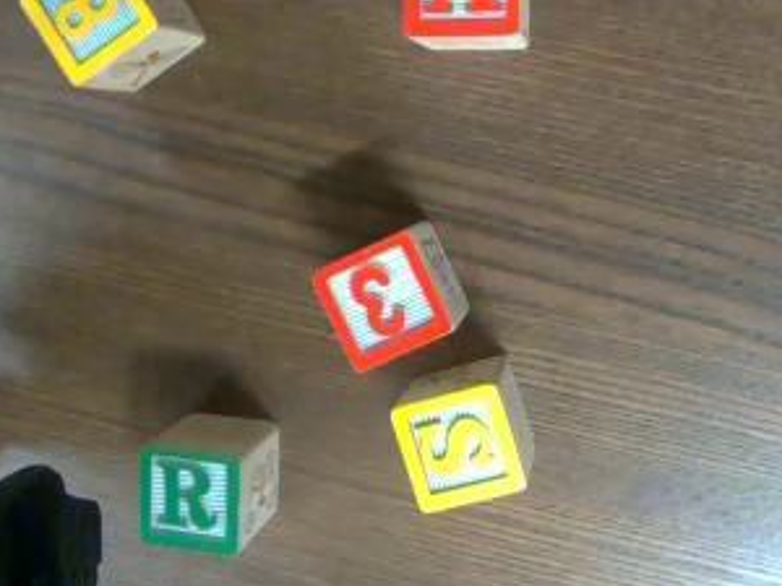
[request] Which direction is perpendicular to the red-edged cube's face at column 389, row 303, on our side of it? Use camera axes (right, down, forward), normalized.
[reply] x=-0.22, y=0.18, z=-0.96
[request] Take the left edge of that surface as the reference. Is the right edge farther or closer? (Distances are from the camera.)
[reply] Closer
